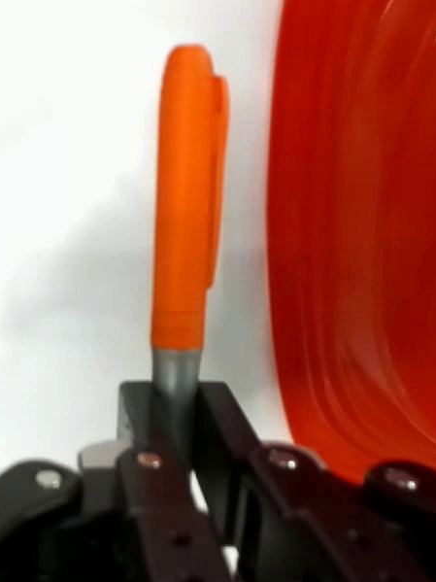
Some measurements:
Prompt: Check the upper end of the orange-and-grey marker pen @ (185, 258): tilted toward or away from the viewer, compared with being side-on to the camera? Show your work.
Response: Ends: upper (198, 45); lower (173, 455)
Axis, lower to upper (right, down, forward): x=0.06, y=-0.98, z=-0.18
Result: toward

